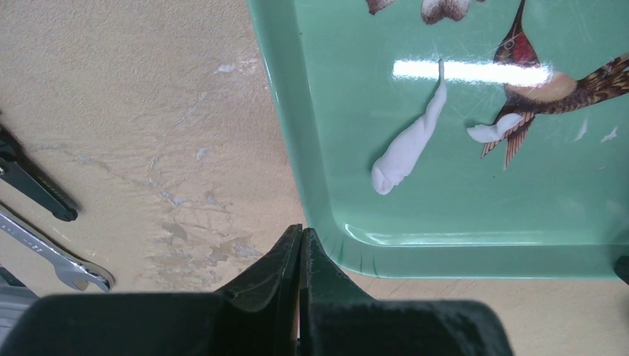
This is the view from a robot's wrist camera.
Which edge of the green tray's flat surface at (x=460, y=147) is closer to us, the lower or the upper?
The upper edge
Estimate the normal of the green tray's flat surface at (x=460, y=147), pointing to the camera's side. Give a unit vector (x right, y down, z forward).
x=-0.12, y=0.66, z=-0.74
